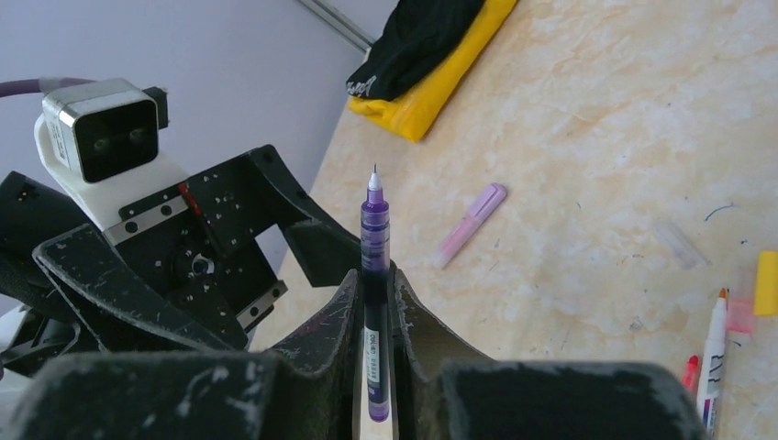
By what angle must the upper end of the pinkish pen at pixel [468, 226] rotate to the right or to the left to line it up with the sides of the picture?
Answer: turn it to the left by 40°
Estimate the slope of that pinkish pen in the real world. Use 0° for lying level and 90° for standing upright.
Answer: 2°
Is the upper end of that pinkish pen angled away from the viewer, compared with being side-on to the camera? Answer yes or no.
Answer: no
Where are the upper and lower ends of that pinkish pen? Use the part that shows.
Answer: [502, 185] and [435, 265]
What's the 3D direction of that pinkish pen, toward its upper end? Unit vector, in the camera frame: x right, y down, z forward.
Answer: (0.57, -0.76, -0.31)
